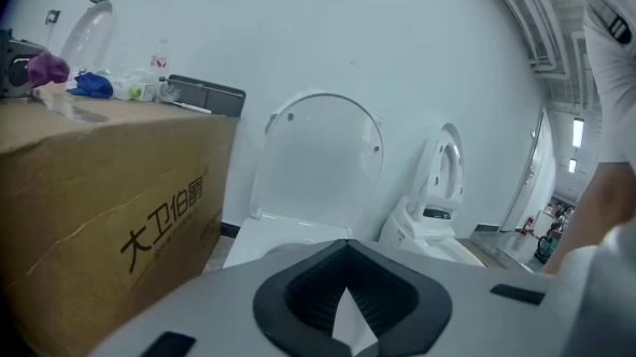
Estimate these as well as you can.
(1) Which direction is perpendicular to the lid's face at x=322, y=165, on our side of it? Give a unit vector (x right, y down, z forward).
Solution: (0.14, 0.29, -0.95)
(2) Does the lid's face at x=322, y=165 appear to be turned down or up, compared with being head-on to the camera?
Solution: Down
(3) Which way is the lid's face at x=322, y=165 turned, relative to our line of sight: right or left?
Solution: Right
